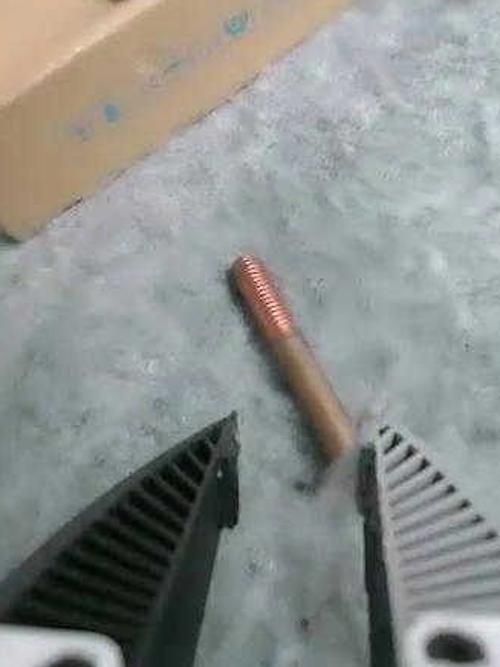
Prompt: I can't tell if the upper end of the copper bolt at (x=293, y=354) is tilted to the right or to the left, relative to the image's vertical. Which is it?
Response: left

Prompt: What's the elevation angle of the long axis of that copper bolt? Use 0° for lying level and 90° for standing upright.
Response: 0 degrees

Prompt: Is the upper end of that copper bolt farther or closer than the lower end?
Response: farther

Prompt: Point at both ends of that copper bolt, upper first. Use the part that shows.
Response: (x=240, y=257) and (x=346, y=453)

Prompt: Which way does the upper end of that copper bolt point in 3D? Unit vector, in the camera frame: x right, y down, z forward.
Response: x=-0.43, y=-0.83, z=0.36

